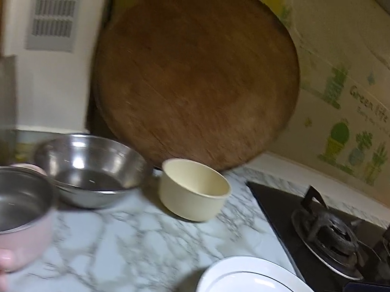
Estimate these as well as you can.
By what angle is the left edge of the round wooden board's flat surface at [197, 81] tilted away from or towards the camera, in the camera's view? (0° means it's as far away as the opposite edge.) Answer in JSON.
{"direction": "towards", "degrees": 17}
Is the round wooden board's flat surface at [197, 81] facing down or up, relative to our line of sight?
Down
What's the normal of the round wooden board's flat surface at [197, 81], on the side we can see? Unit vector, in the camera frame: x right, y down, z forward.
x=0.27, y=0.44, z=-0.86
